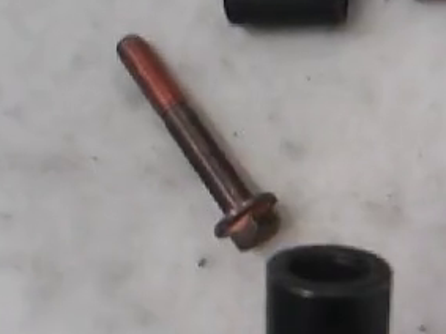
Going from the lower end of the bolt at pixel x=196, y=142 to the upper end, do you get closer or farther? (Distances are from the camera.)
farther
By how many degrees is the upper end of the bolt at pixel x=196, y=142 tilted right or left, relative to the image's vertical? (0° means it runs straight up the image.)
34 degrees left
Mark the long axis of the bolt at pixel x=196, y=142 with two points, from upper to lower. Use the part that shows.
x=125, y=37 and x=263, y=242
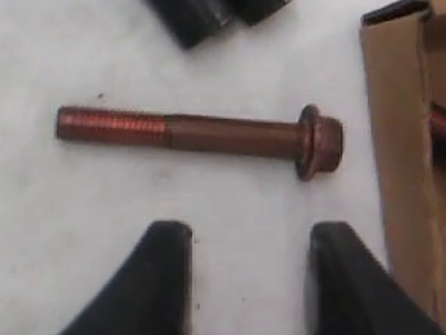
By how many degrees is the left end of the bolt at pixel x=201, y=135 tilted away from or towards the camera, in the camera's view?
8 degrees towards the camera
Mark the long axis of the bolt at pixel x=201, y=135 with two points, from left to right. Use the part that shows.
x=56, y=122 and x=342, y=147
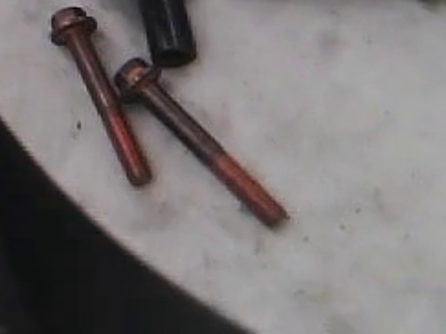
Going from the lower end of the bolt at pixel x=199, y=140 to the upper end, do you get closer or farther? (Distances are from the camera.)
farther
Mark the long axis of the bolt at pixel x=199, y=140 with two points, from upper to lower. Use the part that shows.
x=124, y=66 and x=281, y=222
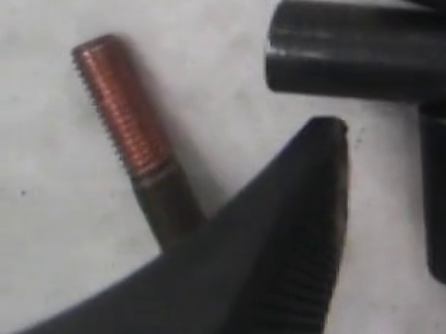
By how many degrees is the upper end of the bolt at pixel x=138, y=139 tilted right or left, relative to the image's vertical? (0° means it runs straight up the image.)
24 degrees left
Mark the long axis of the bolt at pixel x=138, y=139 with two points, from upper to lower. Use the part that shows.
x=93, y=40 and x=183, y=239
